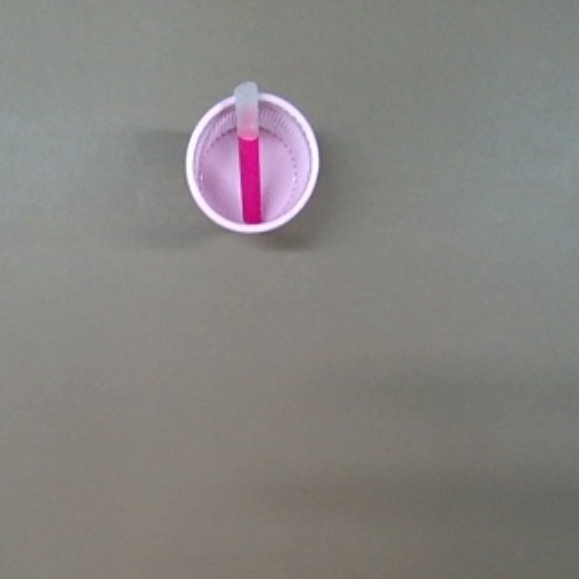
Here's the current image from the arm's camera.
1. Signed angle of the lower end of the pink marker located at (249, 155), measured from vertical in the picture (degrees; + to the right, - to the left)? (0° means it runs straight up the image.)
3
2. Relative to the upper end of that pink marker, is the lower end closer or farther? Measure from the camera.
farther
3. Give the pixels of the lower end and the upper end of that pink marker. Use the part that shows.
(252, 223) and (246, 82)
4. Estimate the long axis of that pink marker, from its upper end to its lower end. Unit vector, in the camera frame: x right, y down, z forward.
[-0.01, 0.57, 0.82]
